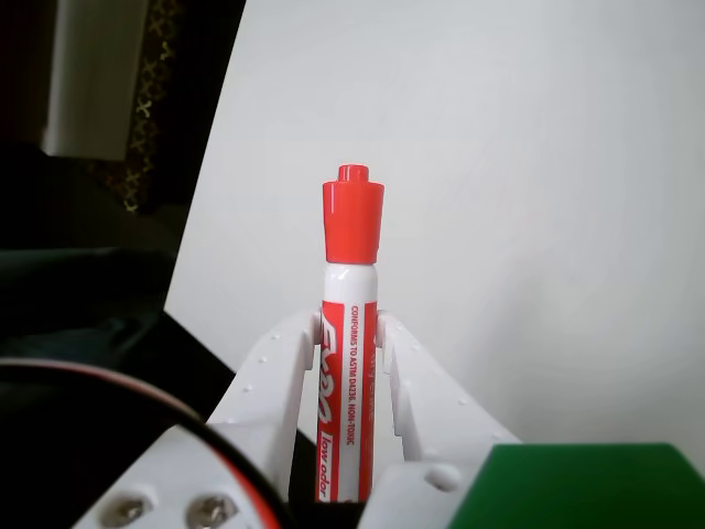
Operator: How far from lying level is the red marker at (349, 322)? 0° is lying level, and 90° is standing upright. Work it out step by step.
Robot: Ends: lower (343, 501); upper (355, 165)
Axis, upper to lower (right, down, forward): x=-0.04, y=1.00, z=0.09
Up: x=-0.50, y=0.14, z=-0.86
Result: 5°
